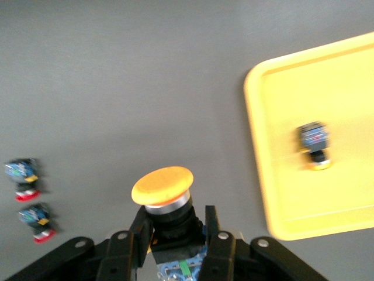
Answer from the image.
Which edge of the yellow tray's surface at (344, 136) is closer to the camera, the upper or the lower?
the upper edge

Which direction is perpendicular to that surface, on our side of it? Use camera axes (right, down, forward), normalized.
(-0.06, 0.33, -0.94)

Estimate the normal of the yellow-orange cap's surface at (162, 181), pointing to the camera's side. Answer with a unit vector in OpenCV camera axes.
(-0.16, -0.92, -0.35)

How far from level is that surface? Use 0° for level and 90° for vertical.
88°

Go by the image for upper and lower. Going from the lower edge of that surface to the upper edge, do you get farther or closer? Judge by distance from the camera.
farther

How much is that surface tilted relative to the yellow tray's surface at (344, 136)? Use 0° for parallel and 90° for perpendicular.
88°

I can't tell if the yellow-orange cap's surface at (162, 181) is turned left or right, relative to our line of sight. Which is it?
left

